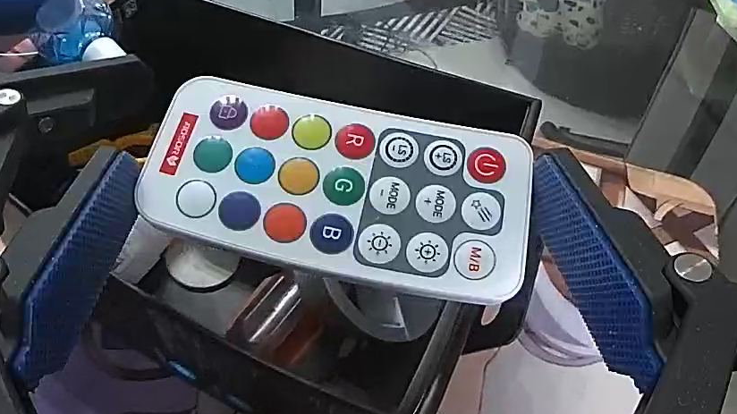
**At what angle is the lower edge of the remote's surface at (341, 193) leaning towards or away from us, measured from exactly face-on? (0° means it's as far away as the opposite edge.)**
21 deg towards

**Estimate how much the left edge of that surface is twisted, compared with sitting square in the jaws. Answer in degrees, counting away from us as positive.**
1

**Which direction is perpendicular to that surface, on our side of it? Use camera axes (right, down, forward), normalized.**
(0.05, -0.34, -0.94)

